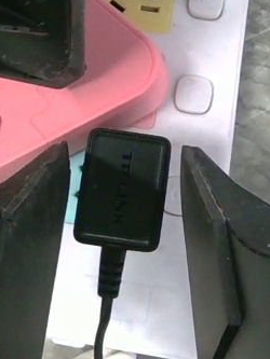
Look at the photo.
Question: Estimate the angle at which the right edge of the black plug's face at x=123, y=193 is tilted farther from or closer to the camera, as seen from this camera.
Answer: 0 degrees

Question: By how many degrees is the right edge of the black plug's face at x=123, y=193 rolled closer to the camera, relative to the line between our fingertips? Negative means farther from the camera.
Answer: -3

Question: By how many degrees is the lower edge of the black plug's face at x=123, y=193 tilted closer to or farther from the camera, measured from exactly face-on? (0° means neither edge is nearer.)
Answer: closer to the camera by 2 degrees

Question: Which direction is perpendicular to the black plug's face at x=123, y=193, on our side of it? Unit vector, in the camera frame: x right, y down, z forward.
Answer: [0.03, -0.07, -1.00]

